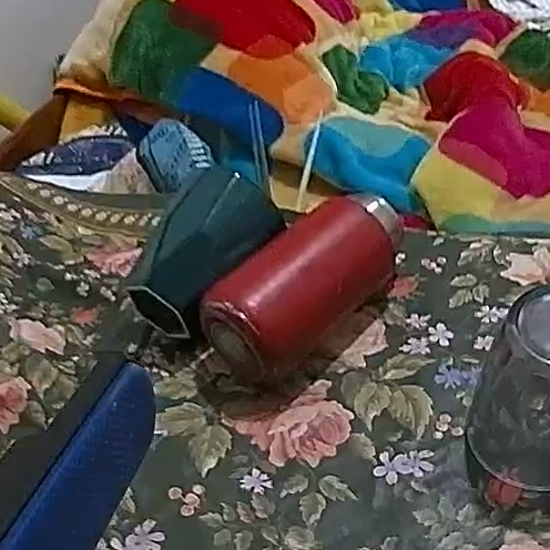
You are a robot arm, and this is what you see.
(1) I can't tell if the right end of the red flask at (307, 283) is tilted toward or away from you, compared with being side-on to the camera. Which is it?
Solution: Away.
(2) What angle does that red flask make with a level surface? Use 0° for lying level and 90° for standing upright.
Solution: 0 deg.
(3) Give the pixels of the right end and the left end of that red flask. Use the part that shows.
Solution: (393, 209) and (221, 357)
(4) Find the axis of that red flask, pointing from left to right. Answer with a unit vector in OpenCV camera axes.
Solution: [0.68, -0.56, 0.47]
